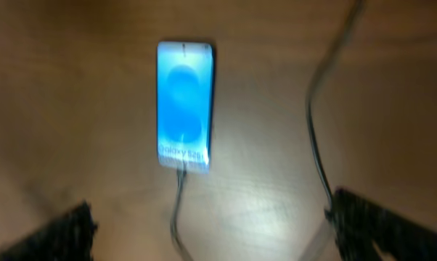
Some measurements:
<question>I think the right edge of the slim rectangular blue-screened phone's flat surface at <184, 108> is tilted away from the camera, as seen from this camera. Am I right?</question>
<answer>No</answer>
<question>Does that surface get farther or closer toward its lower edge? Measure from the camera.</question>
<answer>Farther</answer>
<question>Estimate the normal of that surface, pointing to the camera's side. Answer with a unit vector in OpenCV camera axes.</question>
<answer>x=-0.25, y=0.28, z=-0.93</answer>
